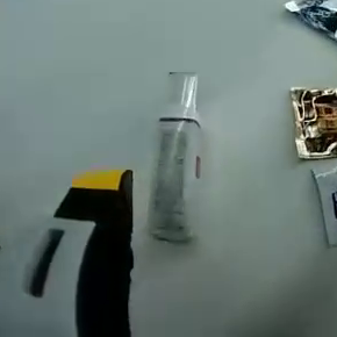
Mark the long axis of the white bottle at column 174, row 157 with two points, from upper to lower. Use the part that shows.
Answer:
column 187, row 71 and column 166, row 242
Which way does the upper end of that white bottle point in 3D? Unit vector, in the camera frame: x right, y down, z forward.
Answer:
x=0.14, y=-0.97, z=0.19
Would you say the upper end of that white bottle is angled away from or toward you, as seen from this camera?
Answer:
away from me
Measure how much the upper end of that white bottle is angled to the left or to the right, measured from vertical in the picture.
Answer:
7° to the right
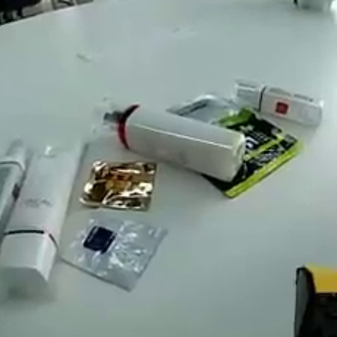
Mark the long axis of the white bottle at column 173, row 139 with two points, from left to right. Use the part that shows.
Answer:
column 104, row 117 and column 242, row 162
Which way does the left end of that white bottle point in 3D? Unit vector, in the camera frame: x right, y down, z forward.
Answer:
x=-0.88, y=-0.33, z=0.33
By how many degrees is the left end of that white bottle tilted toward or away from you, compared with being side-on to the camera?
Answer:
22° away from me
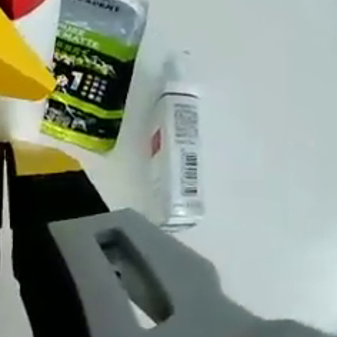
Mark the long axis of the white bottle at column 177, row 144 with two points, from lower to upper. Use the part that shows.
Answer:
column 171, row 229 and column 173, row 57
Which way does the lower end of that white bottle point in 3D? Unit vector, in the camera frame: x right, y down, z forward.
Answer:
x=0.00, y=0.94, z=-0.35
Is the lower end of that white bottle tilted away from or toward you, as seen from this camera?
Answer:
toward me
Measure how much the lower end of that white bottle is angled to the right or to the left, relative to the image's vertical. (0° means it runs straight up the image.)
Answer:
1° to the left
